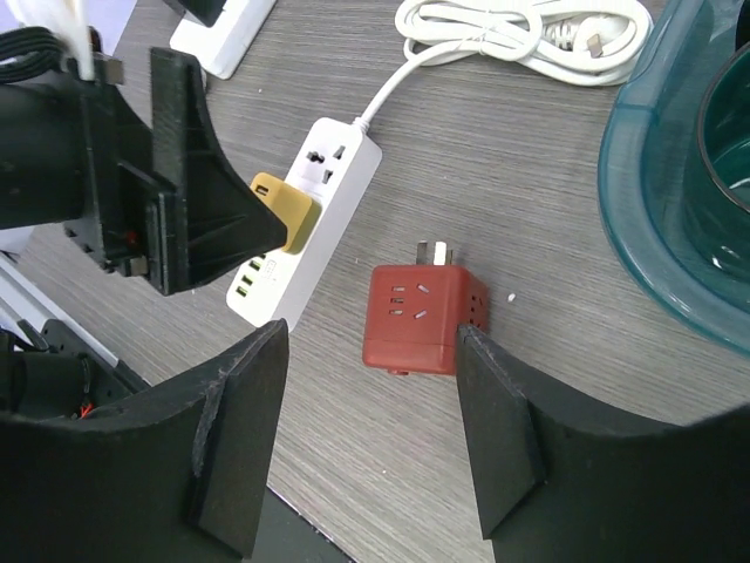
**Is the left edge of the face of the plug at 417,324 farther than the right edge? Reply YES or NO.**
YES

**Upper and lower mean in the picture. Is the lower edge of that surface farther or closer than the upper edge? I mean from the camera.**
Closer

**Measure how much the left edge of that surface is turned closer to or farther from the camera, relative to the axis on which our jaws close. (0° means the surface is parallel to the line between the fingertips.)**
Farther from the camera by 28 degrees

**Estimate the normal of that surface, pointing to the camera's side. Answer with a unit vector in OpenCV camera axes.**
[-0.47, -0.23, -0.85]

